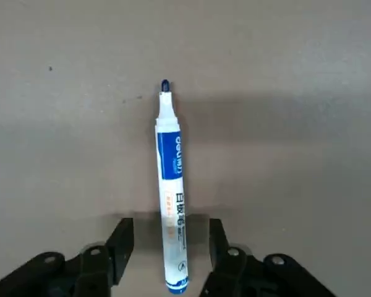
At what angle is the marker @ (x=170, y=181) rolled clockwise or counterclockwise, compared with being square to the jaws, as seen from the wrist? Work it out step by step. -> Ends: lower (x=177, y=293); upper (x=164, y=80)
Axis, upper to lower (right, down, forward): [0.05, 0.99, 0.12]
Fingers: [0.01, -0.11, 0.99]
Result: Counterclockwise by 3°
